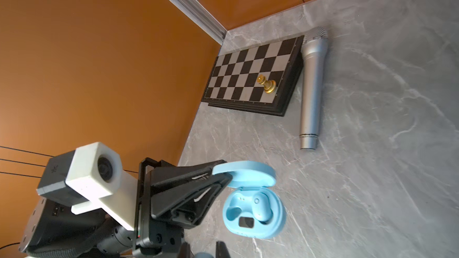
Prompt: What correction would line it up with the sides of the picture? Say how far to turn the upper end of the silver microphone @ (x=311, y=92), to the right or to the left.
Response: Turn it left by 4 degrees

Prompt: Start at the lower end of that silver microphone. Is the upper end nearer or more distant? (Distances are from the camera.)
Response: More distant

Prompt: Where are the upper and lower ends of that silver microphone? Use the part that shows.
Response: (x=316, y=27) and (x=308, y=149)

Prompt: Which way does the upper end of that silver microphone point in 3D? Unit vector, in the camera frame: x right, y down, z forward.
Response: [0.12, -0.96, 0.26]

